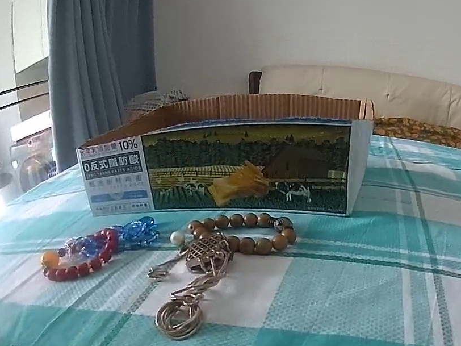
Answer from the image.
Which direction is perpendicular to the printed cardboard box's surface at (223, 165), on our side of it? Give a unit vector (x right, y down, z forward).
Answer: (-0.32, 0.30, -0.90)
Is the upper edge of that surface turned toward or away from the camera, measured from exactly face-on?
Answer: toward
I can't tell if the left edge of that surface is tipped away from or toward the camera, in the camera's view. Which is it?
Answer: away
